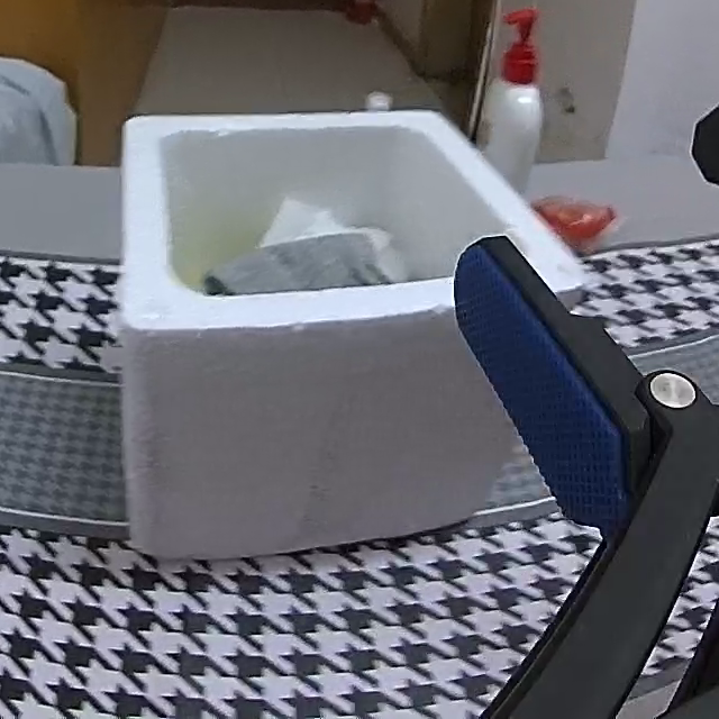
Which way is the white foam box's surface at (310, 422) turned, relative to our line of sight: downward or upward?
Down.
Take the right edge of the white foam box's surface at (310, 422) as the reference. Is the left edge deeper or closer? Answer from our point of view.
Closer.
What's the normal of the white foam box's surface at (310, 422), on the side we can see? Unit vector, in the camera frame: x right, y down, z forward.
x=0.28, y=0.69, z=-0.67
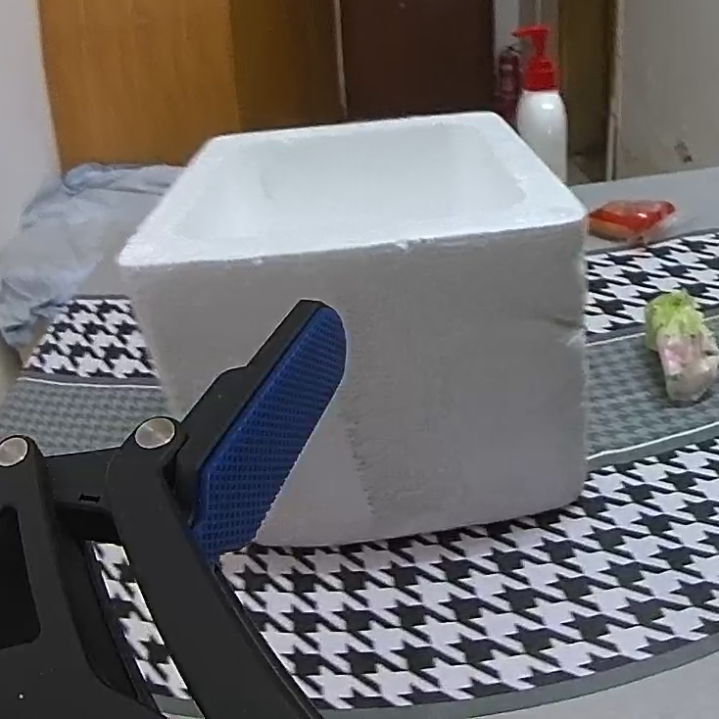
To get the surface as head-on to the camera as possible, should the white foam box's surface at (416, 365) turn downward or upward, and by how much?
Turn it up by 35°.
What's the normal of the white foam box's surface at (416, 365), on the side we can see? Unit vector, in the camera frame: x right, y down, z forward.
x=0.00, y=0.57, z=-0.82
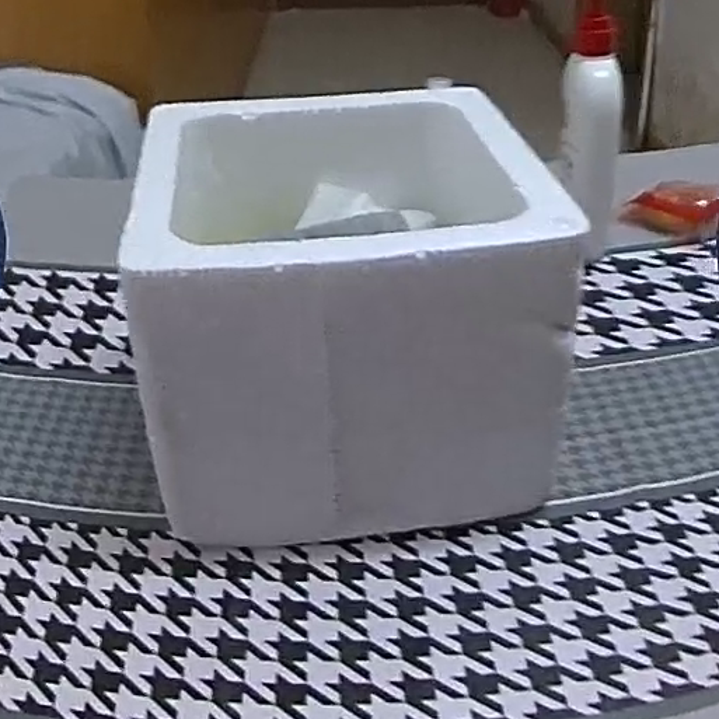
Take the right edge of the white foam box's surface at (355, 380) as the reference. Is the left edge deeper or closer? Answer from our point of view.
Closer.
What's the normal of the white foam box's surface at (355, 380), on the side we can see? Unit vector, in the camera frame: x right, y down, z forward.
x=0.15, y=0.60, z=-0.78
